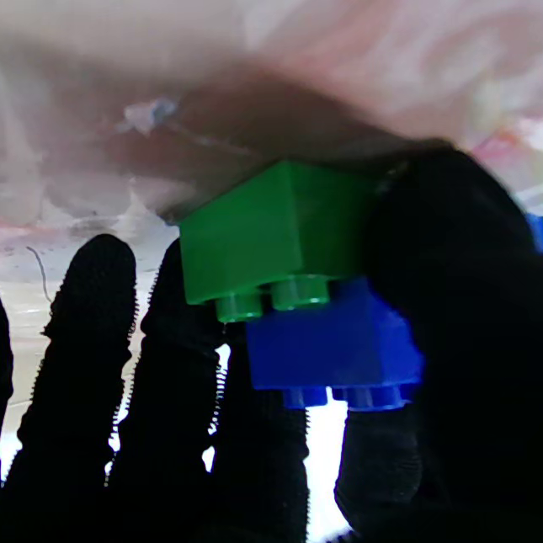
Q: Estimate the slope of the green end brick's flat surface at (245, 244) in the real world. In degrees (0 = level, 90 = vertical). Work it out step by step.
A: Normal (right, down, forward): (-0.65, -0.03, -0.76)
Up: (0.15, 0.96, -0.25)
Result: 87 degrees.
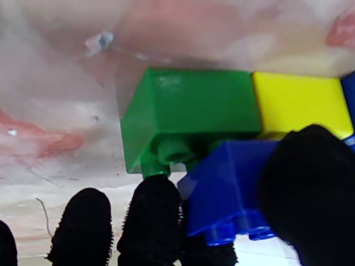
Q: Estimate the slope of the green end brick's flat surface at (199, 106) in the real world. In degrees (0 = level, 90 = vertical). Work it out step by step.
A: Normal (right, down, forward): (0.36, -0.38, -0.85)
Up: (0.16, 0.90, -0.42)
Result: 86 degrees.
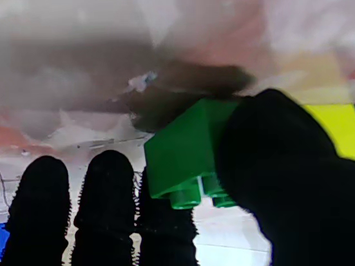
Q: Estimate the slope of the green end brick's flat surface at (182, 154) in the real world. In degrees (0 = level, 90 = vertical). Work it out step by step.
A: Normal (right, down, forward): (-0.73, 0.00, -0.68)
Up: (0.21, 0.90, -0.37)
Result: 84 degrees.
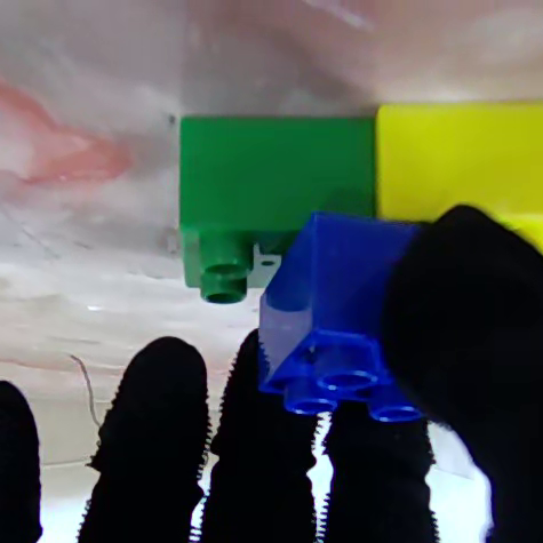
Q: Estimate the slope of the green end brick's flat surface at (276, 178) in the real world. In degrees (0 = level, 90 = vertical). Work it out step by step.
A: Normal (right, down, forward): (0.08, -0.12, -0.99)
Up: (0.01, 0.94, -0.33)
Result: 77 degrees.
